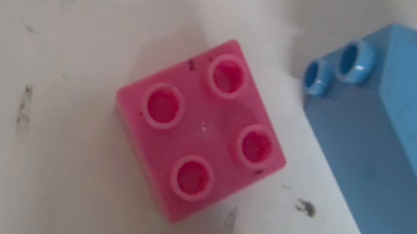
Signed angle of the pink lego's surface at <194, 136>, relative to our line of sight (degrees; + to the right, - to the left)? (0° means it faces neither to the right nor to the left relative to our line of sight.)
15
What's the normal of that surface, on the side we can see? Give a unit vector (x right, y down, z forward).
(0.29, -0.12, -0.95)
